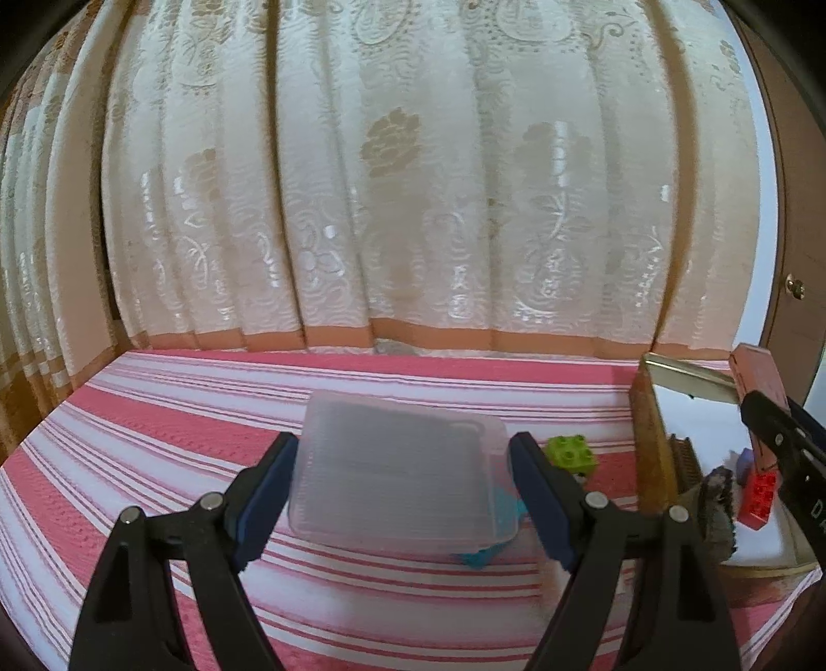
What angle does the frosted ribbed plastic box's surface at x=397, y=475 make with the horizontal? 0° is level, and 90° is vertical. 24 degrees
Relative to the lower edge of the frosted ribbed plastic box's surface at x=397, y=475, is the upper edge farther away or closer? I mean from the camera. farther away
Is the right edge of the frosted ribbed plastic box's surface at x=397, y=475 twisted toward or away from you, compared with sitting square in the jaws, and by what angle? away by 7 degrees
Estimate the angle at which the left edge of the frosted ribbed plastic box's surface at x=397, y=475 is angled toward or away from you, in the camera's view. toward by 7 degrees
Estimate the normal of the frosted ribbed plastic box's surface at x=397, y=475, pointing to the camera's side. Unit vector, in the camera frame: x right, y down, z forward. x=0.15, y=-0.68, z=-0.71
